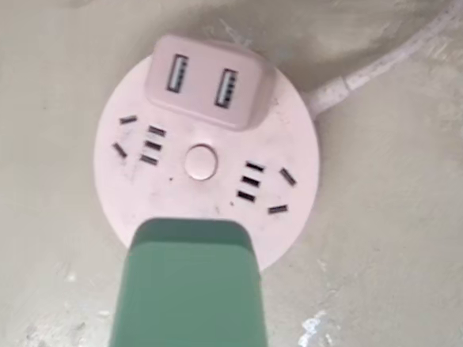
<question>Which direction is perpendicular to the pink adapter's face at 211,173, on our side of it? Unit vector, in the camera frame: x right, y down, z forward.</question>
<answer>(-0.16, 0.11, -0.98)</answer>
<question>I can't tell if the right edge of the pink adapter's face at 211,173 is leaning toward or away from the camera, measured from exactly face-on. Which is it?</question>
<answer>Toward the camera.</answer>
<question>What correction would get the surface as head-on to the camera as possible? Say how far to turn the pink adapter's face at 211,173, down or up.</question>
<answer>Turn it up by 6 degrees.</answer>
